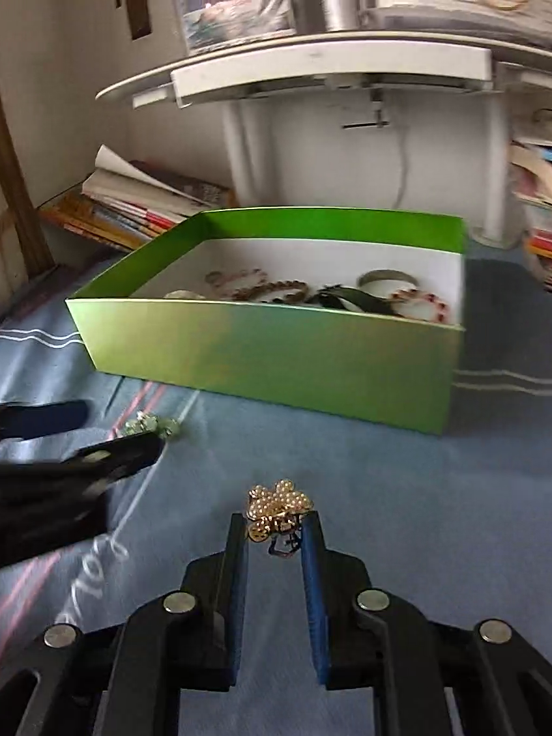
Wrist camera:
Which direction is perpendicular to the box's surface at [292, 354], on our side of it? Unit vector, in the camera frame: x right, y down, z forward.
[-0.39, 0.60, -0.70]
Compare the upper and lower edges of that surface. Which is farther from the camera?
the lower edge
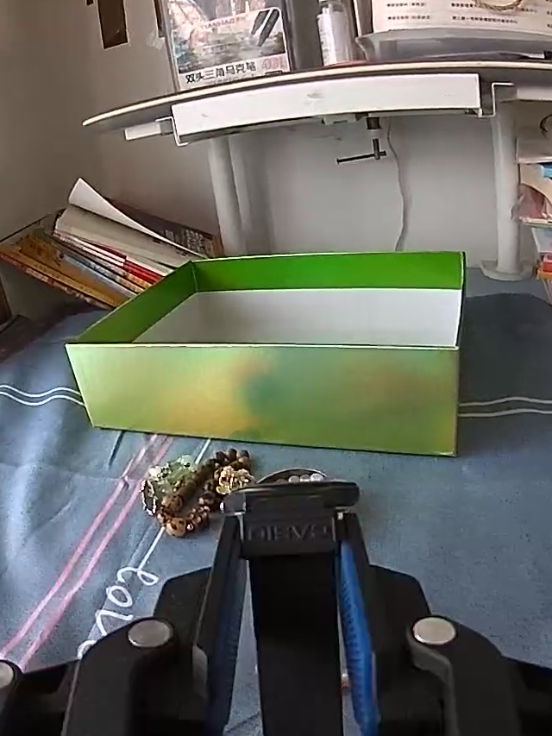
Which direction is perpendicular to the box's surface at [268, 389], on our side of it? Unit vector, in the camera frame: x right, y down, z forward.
[-0.34, 0.47, -0.82]
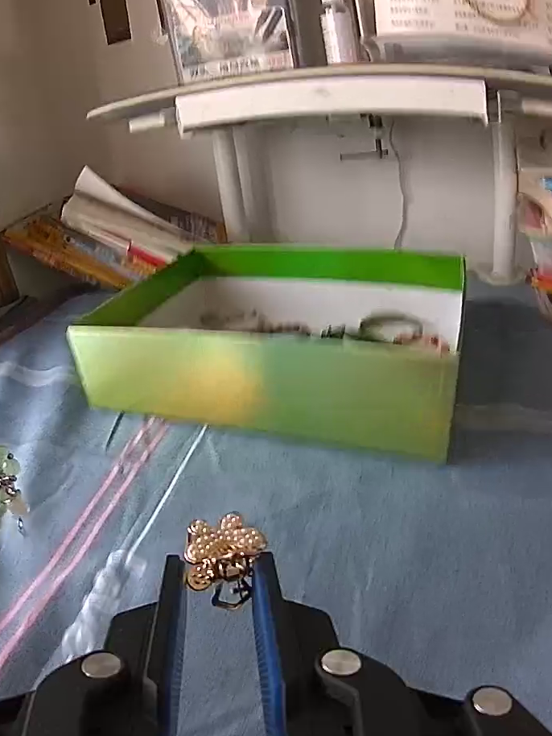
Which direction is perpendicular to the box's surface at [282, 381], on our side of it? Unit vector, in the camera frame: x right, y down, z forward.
[-0.35, 0.48, -0.80]
